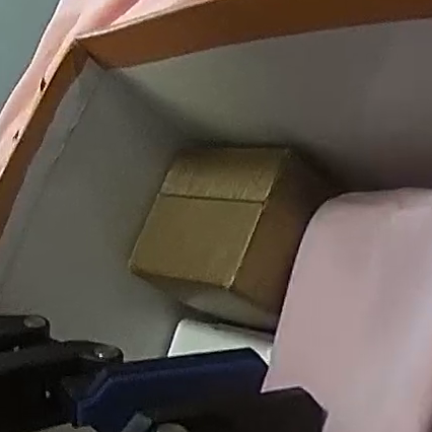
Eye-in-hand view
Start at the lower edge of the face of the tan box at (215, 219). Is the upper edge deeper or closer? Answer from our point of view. Deeper.
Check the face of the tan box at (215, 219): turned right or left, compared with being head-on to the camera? Left.
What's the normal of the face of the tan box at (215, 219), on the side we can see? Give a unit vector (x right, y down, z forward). (-0.69, -0.42, -0.59)
